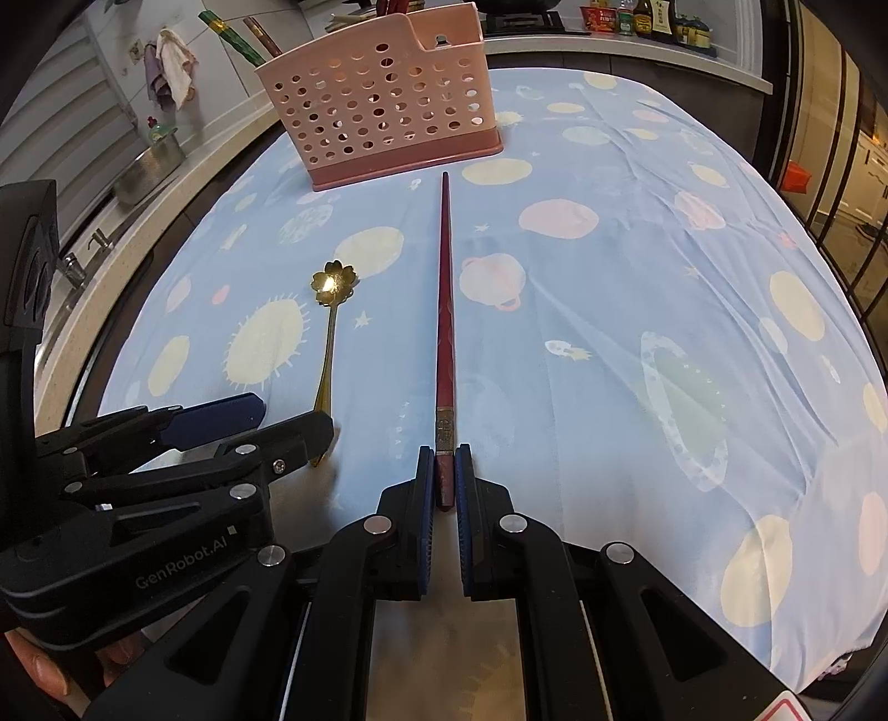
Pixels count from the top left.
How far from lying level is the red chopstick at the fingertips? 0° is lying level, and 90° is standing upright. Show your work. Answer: Ends: lower (444, 510); upper (446, 172)
Axis, upper to lower (right, down, forward): x=0.00, y=0.84, z=-0.54
Up: x=-0.21, y=-0.52, z=-0.83
Result: 1 degree.
